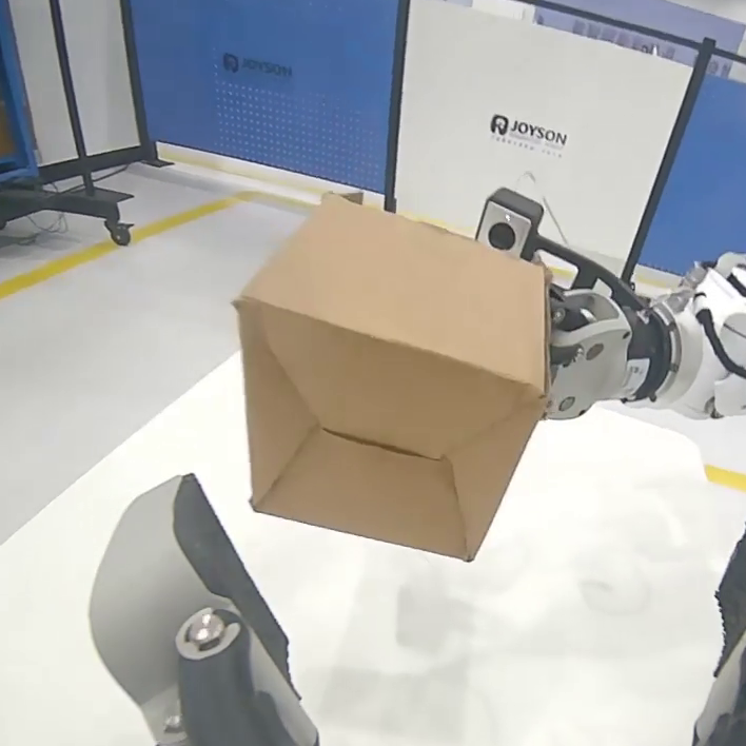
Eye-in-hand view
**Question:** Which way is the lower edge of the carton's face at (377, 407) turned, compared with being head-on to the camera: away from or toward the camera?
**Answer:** Away.

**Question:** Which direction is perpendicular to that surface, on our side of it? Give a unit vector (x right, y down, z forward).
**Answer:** (-0.23, 0.56, -0.80)

